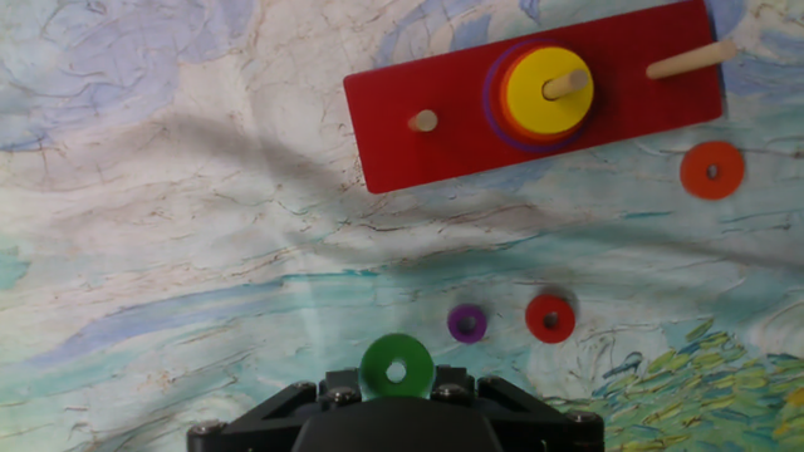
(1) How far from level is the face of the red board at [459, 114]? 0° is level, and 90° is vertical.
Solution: 1°
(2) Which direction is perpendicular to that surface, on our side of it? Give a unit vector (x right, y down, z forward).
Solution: (0.02, 0.11, -0.99)
